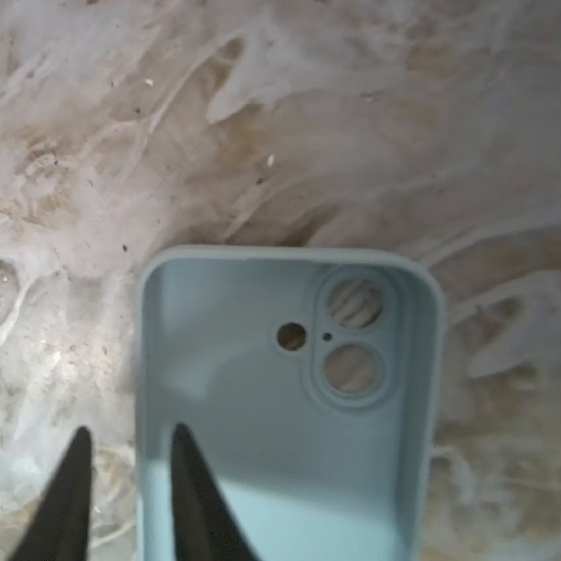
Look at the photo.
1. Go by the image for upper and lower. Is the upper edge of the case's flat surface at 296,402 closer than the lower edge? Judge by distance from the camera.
Yes.
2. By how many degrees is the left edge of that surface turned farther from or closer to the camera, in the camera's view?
13 deg closer to the camera.
